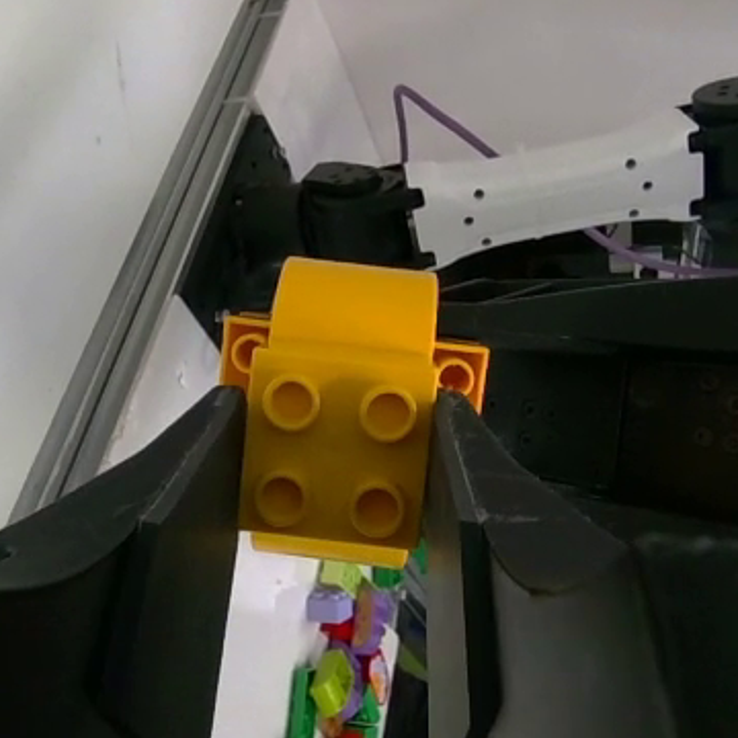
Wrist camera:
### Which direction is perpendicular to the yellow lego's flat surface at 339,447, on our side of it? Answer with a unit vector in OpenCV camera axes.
[-0.03, 0.03, -1.00]

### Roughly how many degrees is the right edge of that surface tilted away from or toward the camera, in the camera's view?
4 degrees toward

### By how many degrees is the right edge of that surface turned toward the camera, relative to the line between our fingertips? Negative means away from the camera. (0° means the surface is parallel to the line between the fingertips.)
2

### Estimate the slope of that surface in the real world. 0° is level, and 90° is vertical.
72 degrees

